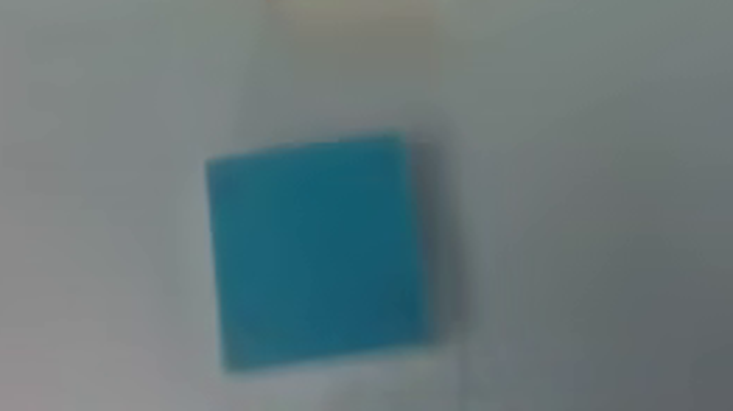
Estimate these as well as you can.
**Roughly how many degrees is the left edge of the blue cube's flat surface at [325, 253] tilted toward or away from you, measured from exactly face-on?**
0 degrees

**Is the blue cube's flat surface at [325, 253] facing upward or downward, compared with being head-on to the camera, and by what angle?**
up by 7 degrees

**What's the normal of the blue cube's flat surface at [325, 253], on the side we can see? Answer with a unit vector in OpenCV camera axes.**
[0.01, -0.15, -0.99]

